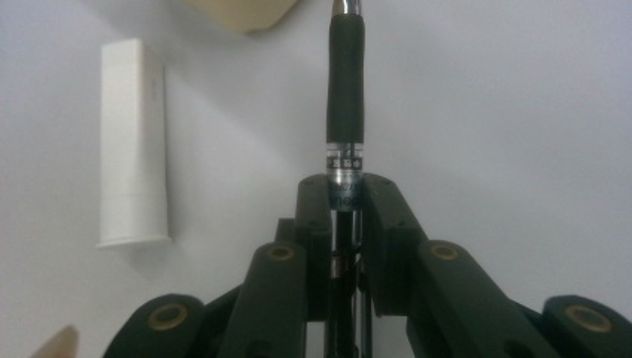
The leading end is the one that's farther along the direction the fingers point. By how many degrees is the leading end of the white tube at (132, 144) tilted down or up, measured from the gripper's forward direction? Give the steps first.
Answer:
Ends: upper (132, 38); lower (132, 244)
Axis, lower to upper (right, down, forward): (-0.15, -0.96, 0.25)
Fingers: (-0.01, -0.31, 0.95)
Result: 57° up.
